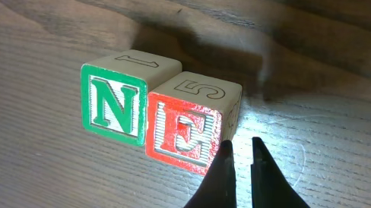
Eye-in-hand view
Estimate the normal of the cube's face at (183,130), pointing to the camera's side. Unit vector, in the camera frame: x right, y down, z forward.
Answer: [-0.39, 0.35, -0.85]
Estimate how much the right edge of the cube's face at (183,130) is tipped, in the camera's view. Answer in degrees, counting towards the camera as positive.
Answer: 26
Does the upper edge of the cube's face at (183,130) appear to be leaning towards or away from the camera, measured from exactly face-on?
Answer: towards the camera
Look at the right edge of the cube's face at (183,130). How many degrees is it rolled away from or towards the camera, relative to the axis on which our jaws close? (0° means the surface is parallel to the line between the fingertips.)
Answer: 12 degrees towards the camera
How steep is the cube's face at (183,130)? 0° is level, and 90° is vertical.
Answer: 2 degrees
